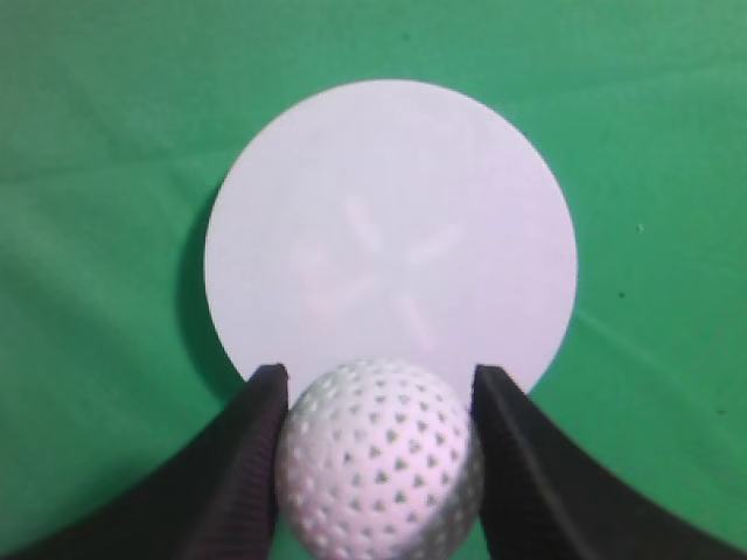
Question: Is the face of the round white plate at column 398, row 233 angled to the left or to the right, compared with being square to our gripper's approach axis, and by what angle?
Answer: 5 deg left.

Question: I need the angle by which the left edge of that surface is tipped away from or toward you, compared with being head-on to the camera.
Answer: 3 deg away.

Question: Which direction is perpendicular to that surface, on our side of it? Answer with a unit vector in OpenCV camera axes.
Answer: (-0.09, 0.13, -0.99)

